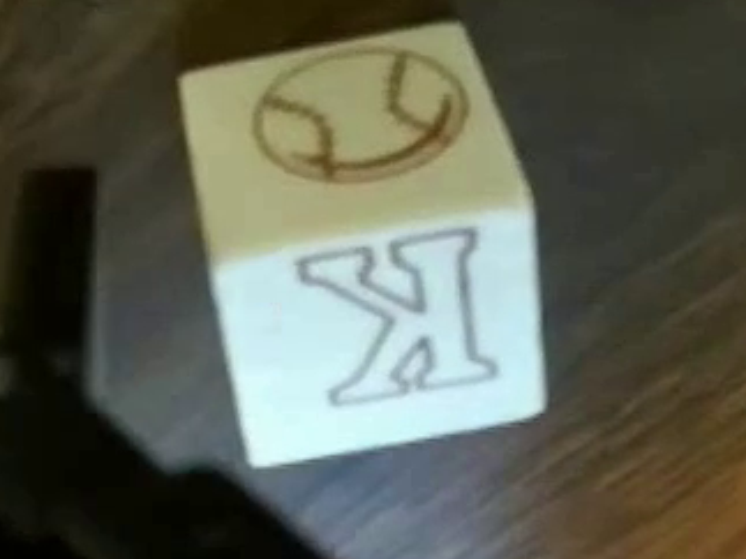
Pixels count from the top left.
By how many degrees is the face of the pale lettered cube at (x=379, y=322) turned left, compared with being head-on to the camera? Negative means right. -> -13
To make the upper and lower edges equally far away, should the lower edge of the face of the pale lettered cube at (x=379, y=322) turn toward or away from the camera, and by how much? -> Turn it toward the camera by 43 degrees.
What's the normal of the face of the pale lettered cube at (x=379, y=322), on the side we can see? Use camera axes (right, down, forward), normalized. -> [0.17, 0.66, -0.73]
